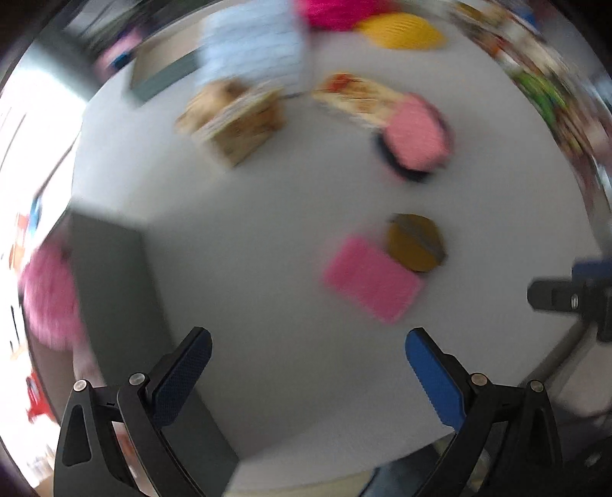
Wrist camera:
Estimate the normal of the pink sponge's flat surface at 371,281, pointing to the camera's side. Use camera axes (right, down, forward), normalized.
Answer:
(-0.09, -0.12, -0.99)
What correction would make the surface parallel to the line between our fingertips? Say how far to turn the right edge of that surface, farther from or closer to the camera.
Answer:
turn it farther from the camera by 6 degrees
